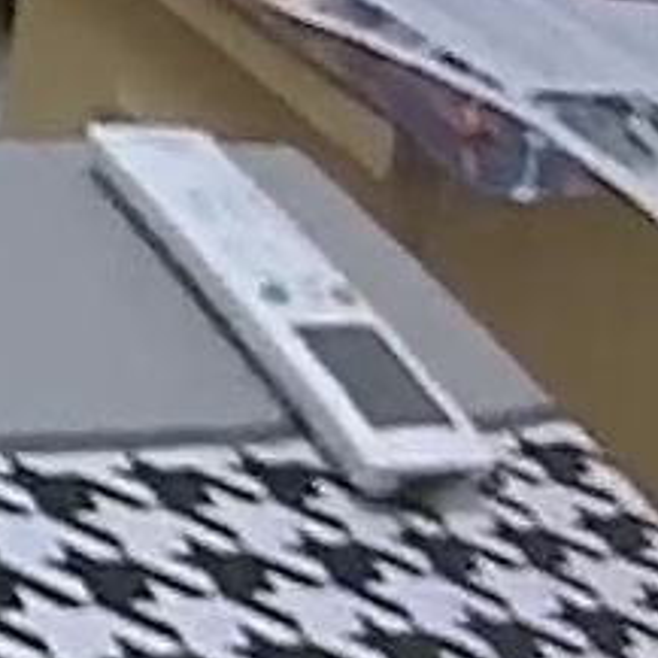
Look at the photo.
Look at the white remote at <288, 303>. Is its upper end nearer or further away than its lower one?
Further away
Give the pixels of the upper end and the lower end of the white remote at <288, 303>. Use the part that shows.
<106, 113> and <459, 501>
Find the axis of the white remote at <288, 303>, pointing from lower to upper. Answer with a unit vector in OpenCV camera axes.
[-0.53, -0.52, 0.66]
